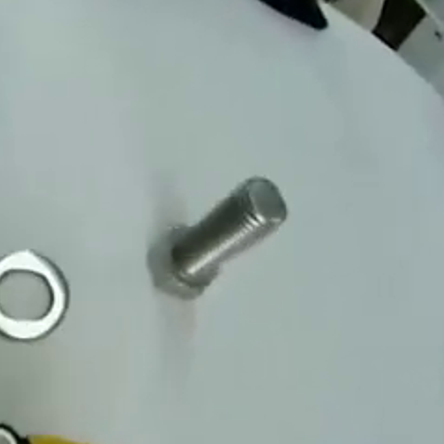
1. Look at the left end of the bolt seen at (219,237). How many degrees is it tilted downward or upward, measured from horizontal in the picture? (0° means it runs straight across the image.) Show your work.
Ends: left (157,283); right (278,190)
Result: 37 degrees downward
